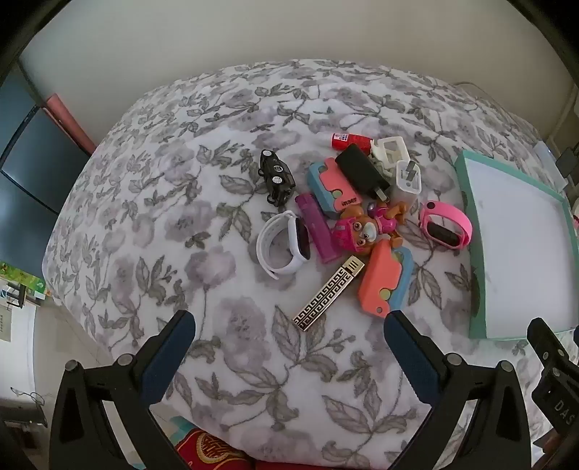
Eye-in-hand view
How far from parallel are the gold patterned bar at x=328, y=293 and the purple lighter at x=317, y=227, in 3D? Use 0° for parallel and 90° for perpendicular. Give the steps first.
Ends: upper x=358, y=258; lower x=298, y=327
Axis, lower to upper (right, down, forward): (0.68, -0.70, 0.21)
Other ends: upper x=303, y=193; lower x=330, y=261
Other axis, lower to upper: (-0.29, -0.85, 0.44)
Result: 60 degrees

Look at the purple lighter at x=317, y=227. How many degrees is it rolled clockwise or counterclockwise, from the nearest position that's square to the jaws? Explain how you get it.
Ends: upper x=303, y=193; lower x=330, y=261
Axis, lower to upper (right, down, forward): (-0.29, -0.85, 0.44)
Fingers: (-0.02, -0.21, 0.98)
Result: 21 degrees counterclockwise

